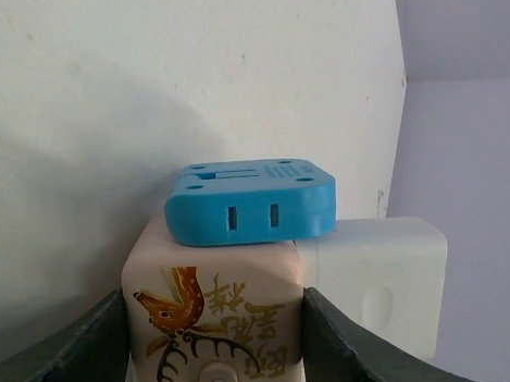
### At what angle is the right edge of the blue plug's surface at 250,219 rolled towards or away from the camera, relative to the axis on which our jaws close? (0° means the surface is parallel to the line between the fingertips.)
Away by 5 degrees

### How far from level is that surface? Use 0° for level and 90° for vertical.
57 degrees

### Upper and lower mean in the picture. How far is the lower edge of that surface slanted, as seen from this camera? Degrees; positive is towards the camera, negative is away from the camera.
-12

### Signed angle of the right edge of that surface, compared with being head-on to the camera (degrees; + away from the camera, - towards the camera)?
7

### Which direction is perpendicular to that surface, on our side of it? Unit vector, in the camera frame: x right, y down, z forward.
x=0.13, y=0.13, z=-0.98

